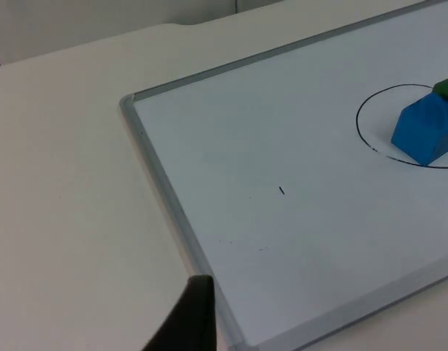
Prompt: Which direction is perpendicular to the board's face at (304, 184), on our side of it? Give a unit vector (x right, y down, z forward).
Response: (-0.05, -0.66, -0.75)

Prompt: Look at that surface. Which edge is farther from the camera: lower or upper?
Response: Upper.

